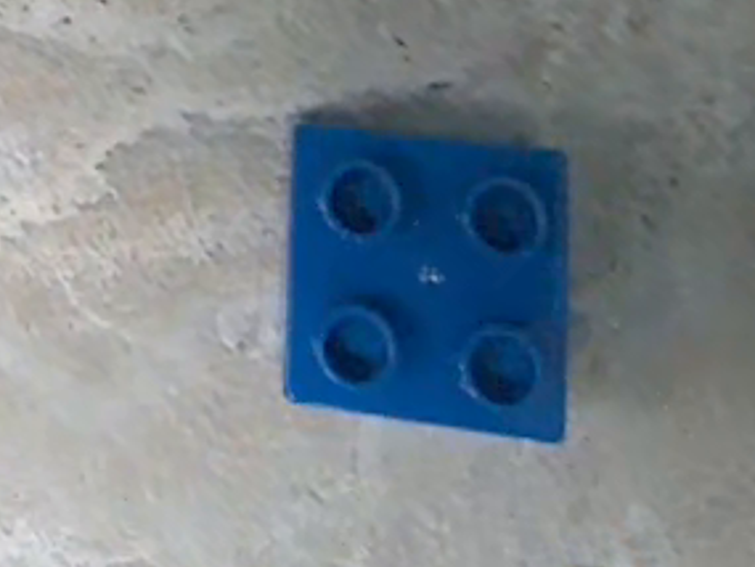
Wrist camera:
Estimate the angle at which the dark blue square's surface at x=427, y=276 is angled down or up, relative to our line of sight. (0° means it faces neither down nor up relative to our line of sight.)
7 deg down.
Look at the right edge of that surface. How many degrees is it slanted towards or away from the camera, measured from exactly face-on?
8 deg away.
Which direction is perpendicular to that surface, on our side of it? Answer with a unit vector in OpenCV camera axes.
[0.11, 0.12, -0.99]
